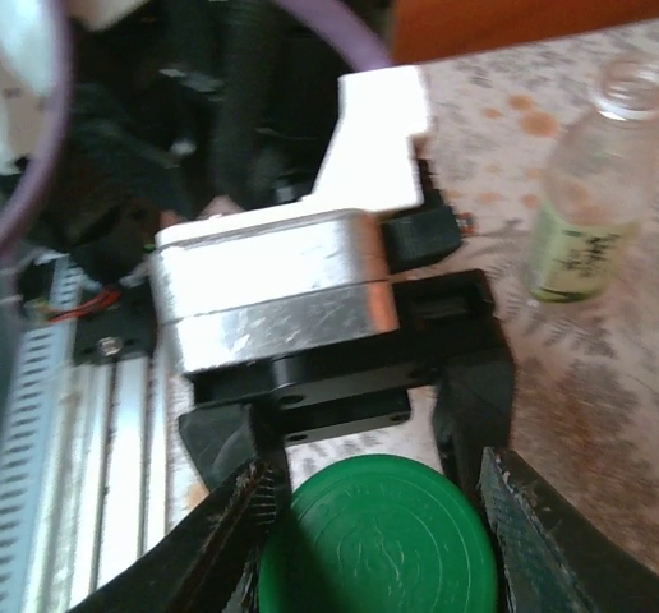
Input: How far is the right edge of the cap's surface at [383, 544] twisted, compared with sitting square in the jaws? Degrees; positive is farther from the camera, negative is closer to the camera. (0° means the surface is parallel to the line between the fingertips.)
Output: -4
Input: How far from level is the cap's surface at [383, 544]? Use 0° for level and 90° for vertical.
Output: 10°.
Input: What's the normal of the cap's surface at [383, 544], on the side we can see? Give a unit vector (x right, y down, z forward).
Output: x=-0.15, y=-0.39, z=-0.91
